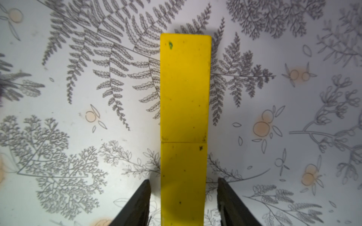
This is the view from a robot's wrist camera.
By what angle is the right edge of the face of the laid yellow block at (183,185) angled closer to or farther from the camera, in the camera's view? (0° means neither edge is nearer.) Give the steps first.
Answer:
Normal (right, down, forward): x=0.03, y=0.12, z=-0.99
Result: farther by 3 deg
